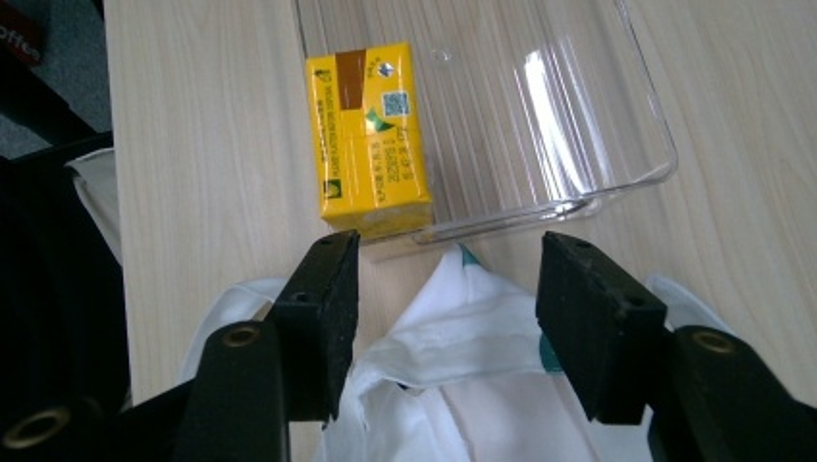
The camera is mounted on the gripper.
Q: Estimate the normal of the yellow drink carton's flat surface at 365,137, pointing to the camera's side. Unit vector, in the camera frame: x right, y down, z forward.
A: [-0.06, -0.17, -0.98]
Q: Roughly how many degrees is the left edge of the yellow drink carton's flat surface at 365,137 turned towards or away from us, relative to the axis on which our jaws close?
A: Away from us by 4 deg
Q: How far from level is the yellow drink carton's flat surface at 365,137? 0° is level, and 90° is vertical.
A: 2 deg
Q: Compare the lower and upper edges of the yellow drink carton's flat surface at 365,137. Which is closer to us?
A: The lower edge
